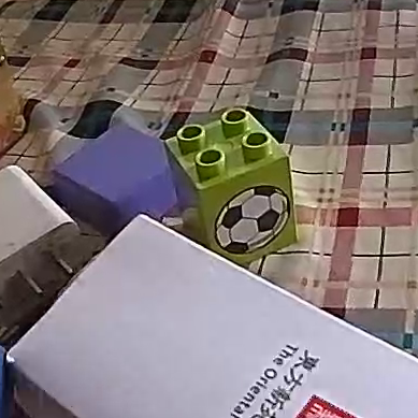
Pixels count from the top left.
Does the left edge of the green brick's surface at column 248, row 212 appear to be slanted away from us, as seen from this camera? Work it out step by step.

Normal (right, down, forward): [0.36, 0.54, -0.76]
Result: no

